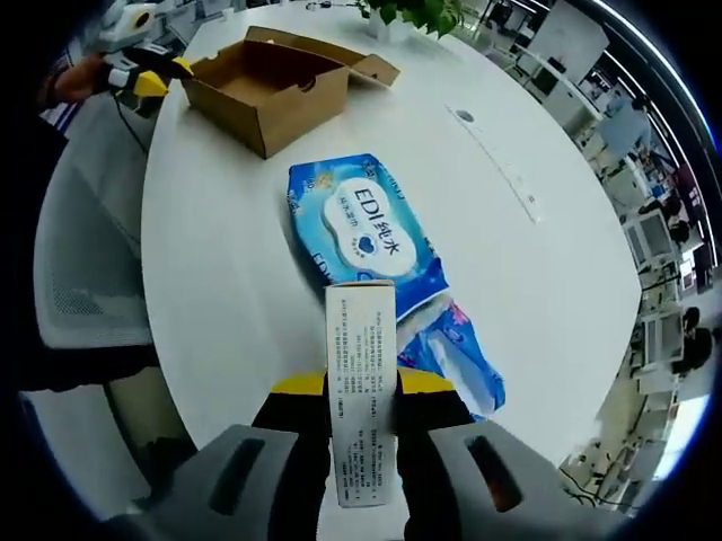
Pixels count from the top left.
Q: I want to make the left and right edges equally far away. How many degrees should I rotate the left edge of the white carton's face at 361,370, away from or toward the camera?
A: turn it away from the camera by 5 degrees
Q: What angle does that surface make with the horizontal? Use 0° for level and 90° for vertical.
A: 6 degrees
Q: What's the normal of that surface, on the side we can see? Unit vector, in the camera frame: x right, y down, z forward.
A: x=0.09, y=-0.20, z=-0.98
